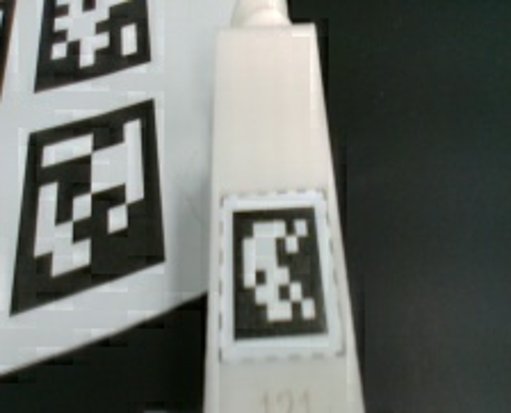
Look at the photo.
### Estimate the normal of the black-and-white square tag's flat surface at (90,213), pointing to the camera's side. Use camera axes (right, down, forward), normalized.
[-0.02, -0.67, -0.74]

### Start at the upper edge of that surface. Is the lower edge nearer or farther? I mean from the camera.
nearer

